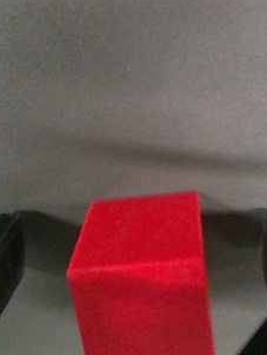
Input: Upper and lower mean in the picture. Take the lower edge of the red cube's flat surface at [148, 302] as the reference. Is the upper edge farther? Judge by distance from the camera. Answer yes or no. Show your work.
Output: Normal (right, down, forward): (-0.07, 0.44, -0.90)
Result: No.
